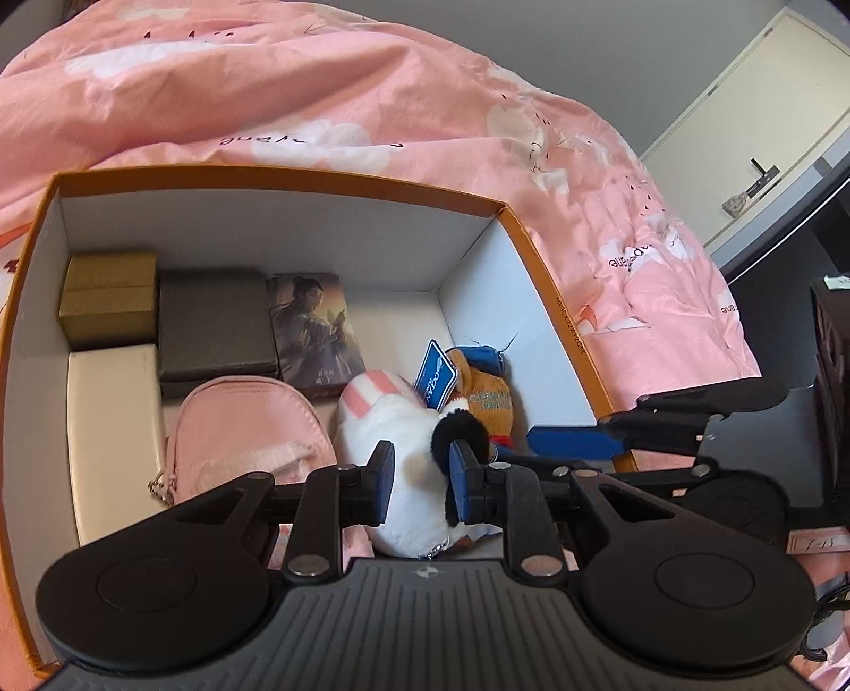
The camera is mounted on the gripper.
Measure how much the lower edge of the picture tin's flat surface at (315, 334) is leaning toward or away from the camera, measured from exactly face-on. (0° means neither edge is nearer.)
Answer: toward by 31 deg
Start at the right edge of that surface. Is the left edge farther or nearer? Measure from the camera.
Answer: nearer
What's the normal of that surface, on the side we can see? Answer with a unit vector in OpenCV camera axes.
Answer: x=0.46, y=-0.48, z=-0.75
